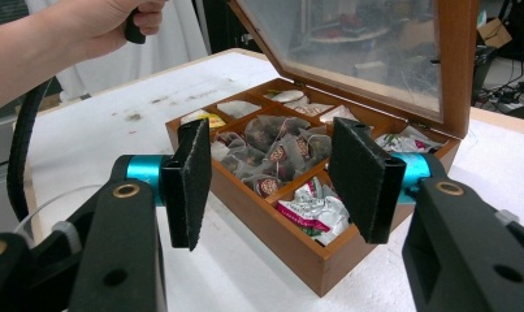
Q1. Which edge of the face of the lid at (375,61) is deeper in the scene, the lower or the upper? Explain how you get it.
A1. Normal (right, down, forward): x=-0.64, y=0.75, z=-0.13
Result: The lower edge.

